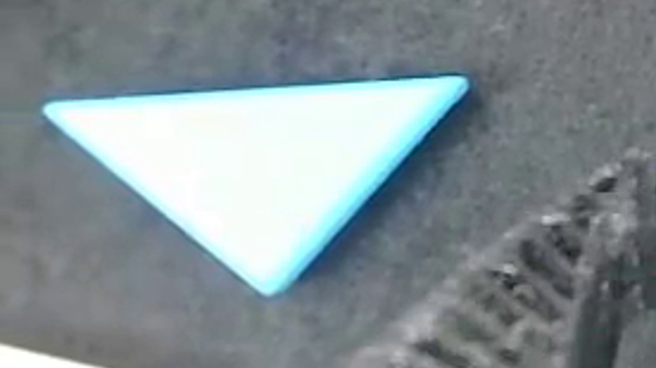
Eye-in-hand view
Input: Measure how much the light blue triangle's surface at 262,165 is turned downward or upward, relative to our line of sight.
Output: 0°.
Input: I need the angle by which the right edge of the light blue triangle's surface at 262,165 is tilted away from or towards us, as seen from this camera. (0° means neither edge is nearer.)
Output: 14° towards.
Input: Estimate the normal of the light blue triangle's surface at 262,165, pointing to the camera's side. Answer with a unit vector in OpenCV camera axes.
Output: x=-0.20, y=0.01, z=-0.98
